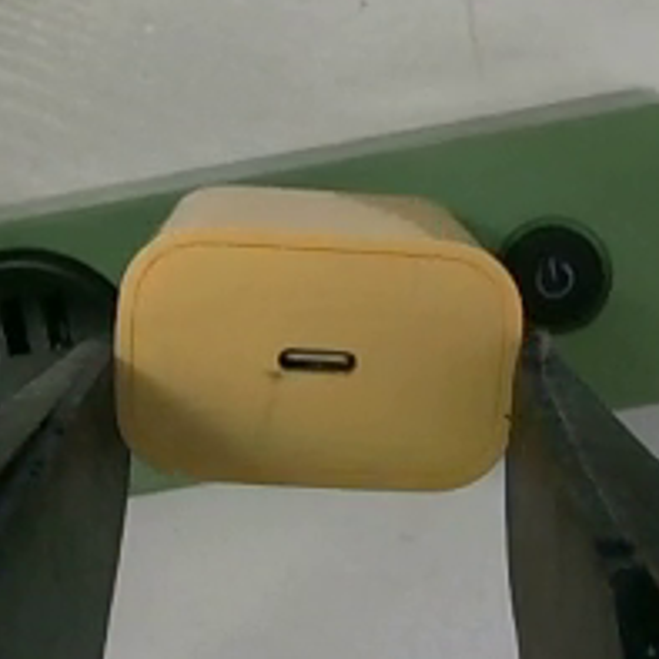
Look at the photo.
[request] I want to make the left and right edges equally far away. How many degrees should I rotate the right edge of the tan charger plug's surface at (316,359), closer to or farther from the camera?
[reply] Turn it farther from the camera by 3°
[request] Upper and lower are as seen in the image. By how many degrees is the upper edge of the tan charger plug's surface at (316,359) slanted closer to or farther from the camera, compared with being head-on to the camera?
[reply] Closer to the camera by 20°
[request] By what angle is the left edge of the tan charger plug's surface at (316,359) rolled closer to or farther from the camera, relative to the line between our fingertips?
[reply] Farther from the camera by 1°
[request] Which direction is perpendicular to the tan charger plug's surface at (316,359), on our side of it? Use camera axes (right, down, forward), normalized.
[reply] (-0.05, 0.32, -0.94)
